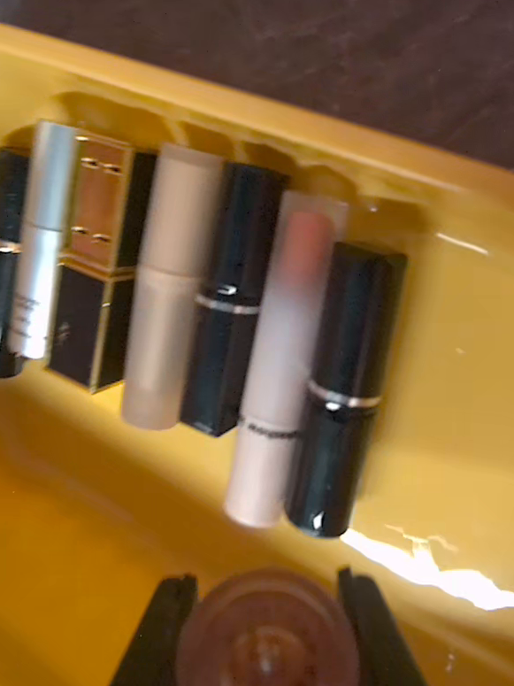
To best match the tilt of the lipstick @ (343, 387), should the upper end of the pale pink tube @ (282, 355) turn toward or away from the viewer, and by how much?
turn it toward the viewer by 3°
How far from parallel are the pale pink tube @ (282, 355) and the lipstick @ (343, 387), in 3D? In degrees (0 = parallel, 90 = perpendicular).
4°
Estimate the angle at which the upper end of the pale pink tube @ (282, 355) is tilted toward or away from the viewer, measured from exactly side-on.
toward the viewer by 15°
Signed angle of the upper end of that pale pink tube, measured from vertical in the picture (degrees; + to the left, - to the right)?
-11
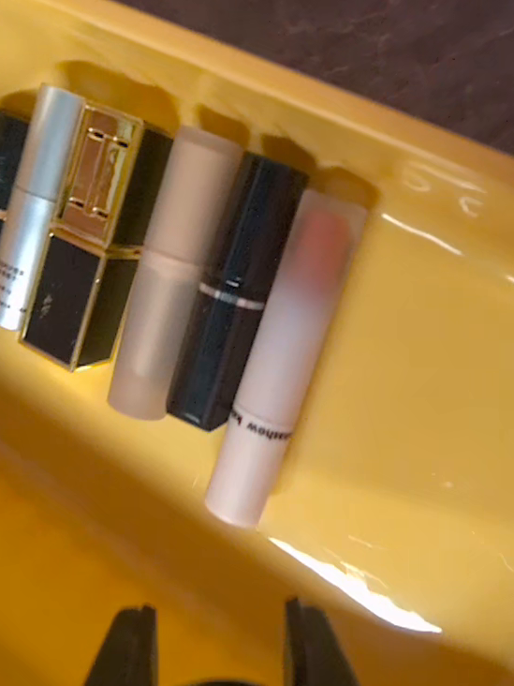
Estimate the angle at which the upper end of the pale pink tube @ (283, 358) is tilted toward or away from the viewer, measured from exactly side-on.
toward the viewer by 10°
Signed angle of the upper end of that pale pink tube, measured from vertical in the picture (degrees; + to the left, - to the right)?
-19
